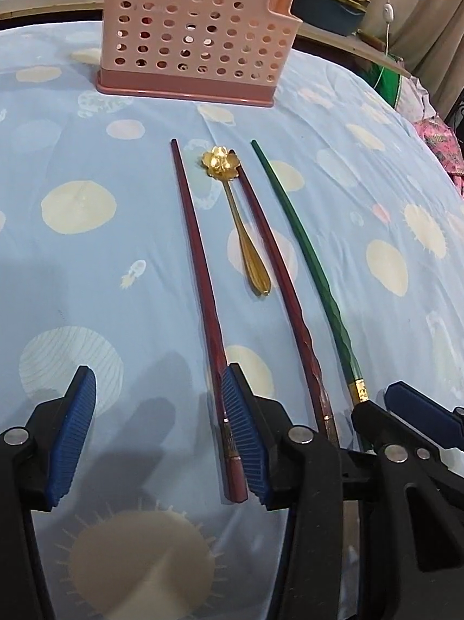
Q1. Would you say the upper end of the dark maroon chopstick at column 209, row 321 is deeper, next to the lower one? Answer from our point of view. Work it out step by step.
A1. Ends: upper column 174, row 139; lower column 235, row 503
Axis, lower to upper (right, down, forward): x=-0.19, y=-0.90, z=0.40
Result: yes

